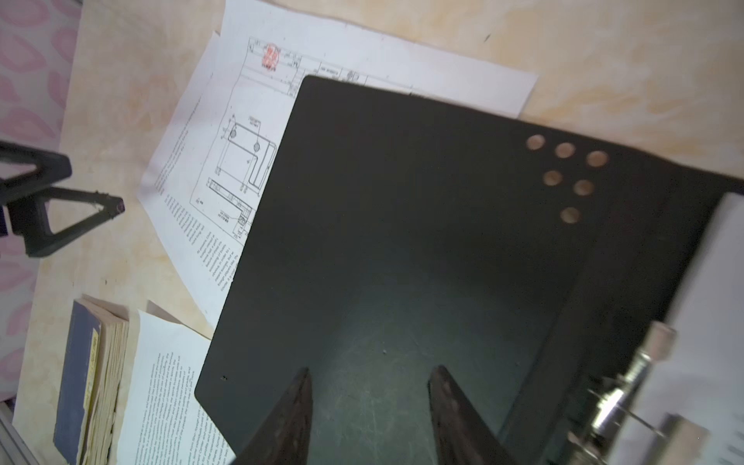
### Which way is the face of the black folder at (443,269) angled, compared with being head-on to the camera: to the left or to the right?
Left

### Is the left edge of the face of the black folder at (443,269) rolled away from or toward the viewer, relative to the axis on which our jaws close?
Away

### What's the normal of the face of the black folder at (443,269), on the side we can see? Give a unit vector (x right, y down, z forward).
[-0.41, -0.08, -0.91]

